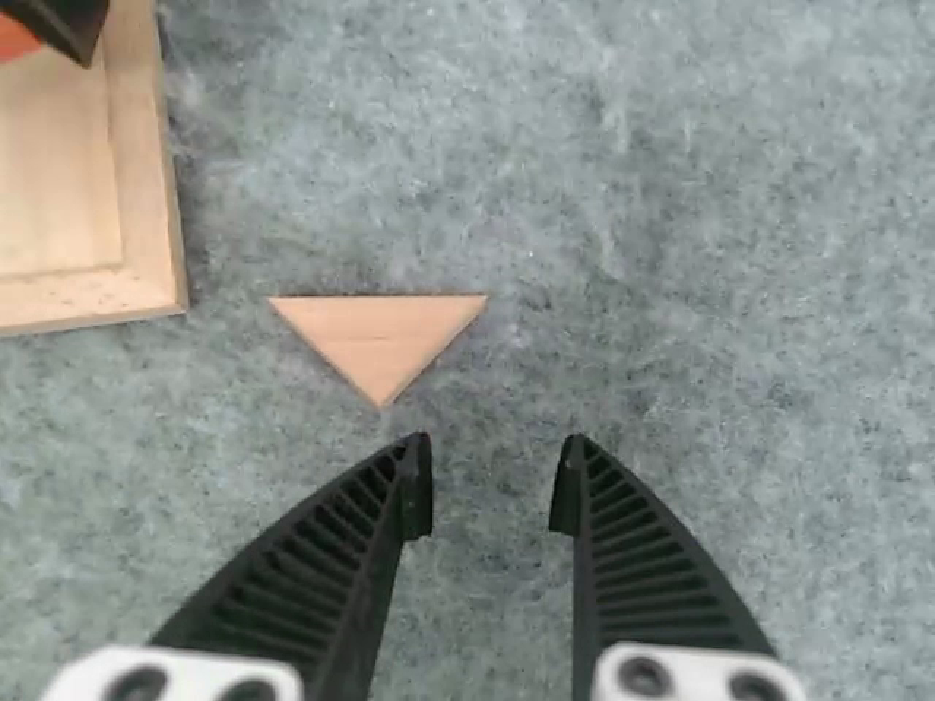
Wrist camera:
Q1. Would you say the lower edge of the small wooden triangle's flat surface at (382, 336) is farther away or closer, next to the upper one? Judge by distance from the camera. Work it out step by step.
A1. Normal (right, down, forward): [0.12, -0.19, -0.98]
Result: closer

